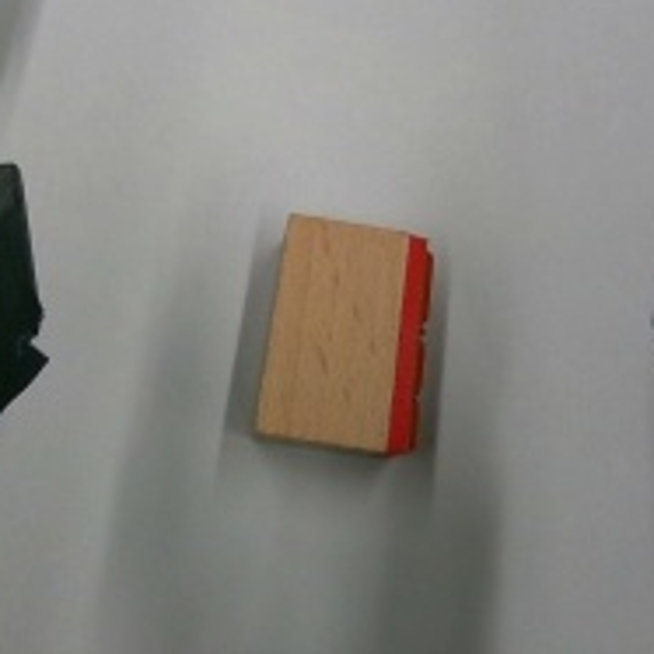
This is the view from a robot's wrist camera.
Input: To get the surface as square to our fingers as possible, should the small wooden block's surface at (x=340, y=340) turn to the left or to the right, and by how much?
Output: turn it 6 degrees to the left
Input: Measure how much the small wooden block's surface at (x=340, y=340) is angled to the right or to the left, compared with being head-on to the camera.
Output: 8 degrees to the right
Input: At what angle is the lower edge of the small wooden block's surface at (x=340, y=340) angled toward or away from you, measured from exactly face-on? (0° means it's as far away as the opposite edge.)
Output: 11 degrees toward me
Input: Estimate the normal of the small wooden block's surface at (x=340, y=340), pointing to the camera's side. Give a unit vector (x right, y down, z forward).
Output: x=0.12, y=-0.21, z=-0.97
